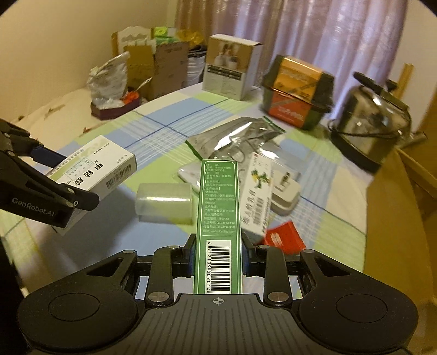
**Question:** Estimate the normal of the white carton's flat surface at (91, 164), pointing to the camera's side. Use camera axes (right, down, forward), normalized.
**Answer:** x=0.20, y=-0.69, z=-0.69

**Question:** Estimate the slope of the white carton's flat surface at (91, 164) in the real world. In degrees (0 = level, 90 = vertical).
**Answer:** 4°

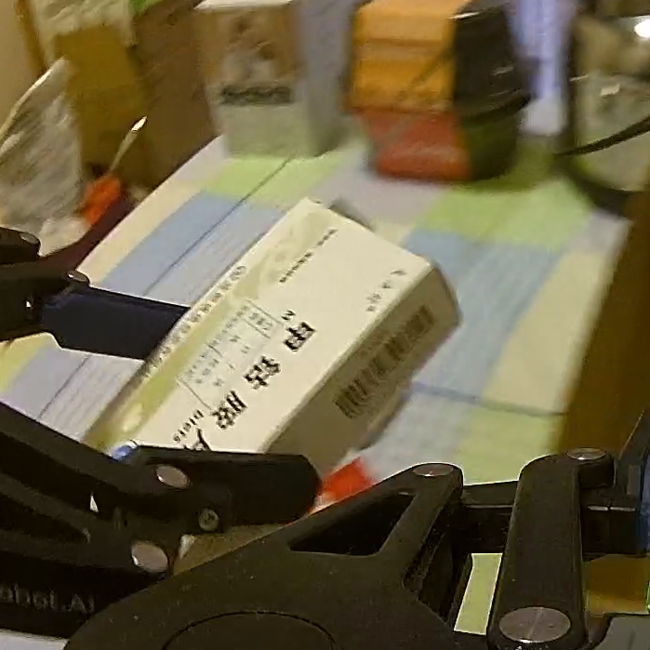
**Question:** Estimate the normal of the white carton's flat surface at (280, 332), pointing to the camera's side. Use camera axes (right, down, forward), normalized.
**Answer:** x=-0.48, y=-0.59, z=-0.65

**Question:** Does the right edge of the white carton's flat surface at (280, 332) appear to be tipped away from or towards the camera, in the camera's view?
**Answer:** towards

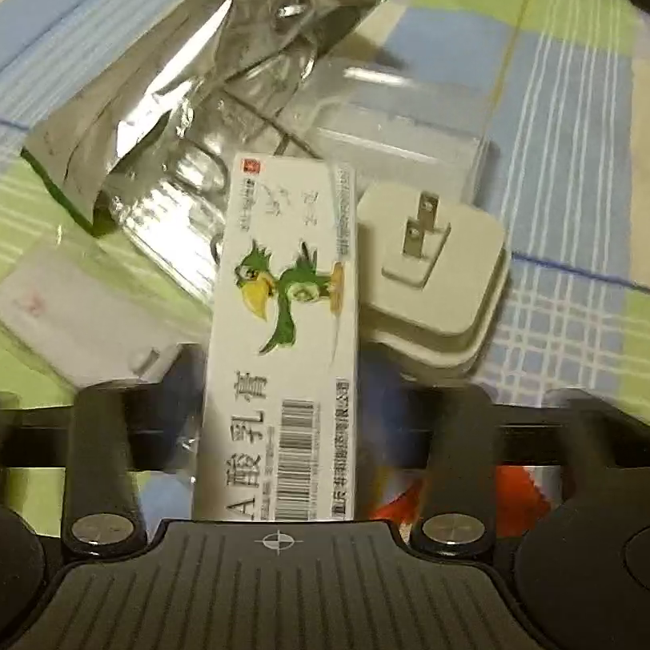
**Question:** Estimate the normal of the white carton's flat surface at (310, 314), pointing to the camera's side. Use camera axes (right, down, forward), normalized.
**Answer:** x=0.17, y=-0.40, z=-0.90

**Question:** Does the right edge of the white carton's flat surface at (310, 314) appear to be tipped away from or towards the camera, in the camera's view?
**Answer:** away

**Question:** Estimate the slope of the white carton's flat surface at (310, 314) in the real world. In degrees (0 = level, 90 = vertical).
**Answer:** 12°

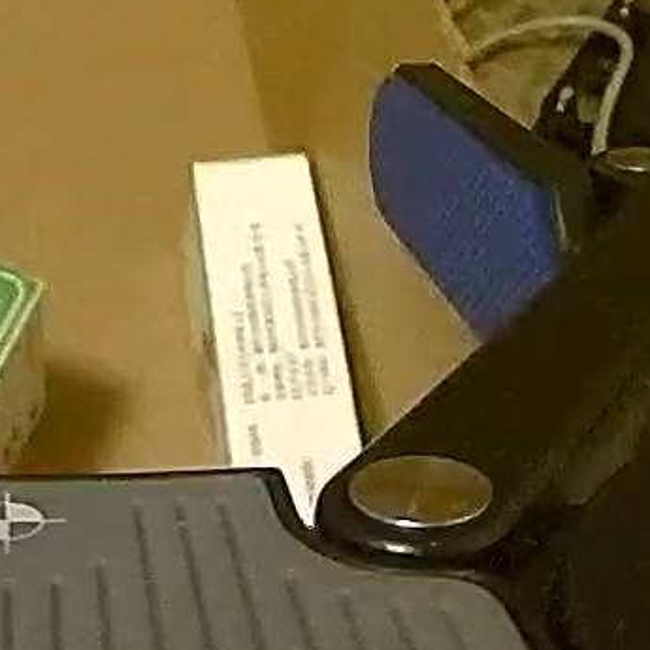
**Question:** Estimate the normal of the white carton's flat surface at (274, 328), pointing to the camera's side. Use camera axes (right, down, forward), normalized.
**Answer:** x=0.08, y=-0.49, z=-0.87

